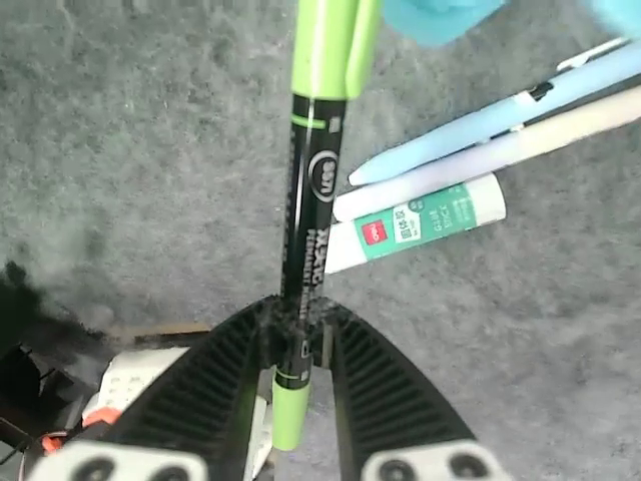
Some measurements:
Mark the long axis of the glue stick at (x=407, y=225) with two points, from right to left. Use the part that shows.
(x=503, y=194) and (x=319, y=253)
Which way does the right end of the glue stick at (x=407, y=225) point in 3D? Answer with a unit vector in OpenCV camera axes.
x=0.92, y=-0.30, z=-0.25
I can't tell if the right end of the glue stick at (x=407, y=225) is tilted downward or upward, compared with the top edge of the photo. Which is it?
Upward
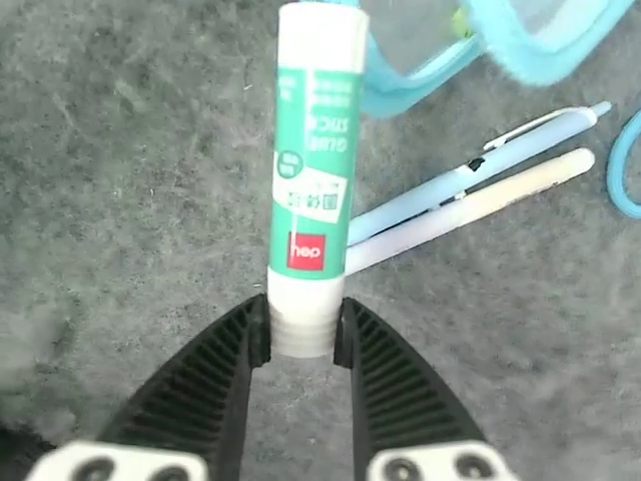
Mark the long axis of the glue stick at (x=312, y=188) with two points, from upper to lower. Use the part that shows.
(x=325, y=3) and (x=299, y=356)
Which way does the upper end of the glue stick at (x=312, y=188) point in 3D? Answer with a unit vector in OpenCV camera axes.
x=0.08, y=-0.93, z=-0.35
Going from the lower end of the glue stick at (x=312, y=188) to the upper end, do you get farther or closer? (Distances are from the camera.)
Closer
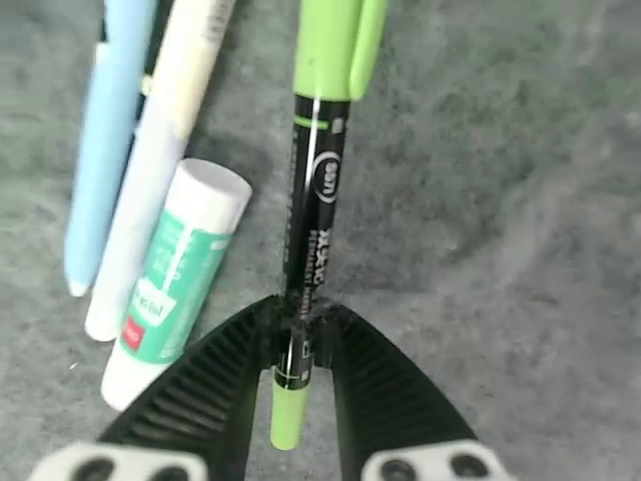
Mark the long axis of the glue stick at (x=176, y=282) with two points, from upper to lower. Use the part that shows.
(x=224, y=168) and (x=120, y=411)
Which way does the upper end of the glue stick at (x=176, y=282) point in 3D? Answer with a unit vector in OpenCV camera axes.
x=0.45, y=-0.82, z=-0.37
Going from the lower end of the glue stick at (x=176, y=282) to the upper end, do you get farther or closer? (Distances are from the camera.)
Closer
